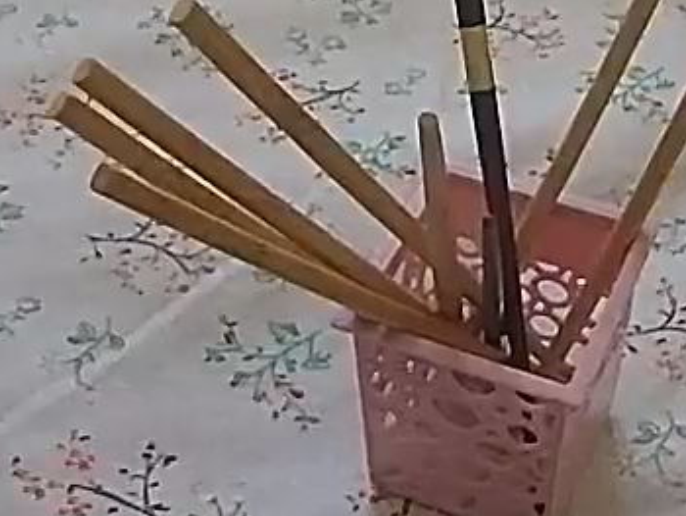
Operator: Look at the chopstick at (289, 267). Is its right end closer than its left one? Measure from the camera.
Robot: no
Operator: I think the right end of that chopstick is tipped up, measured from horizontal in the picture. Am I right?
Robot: no
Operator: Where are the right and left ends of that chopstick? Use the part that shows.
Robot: (490, 353) and (92, 172)
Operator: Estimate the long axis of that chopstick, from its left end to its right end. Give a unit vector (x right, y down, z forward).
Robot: [0.64, 0.31, 0.70]
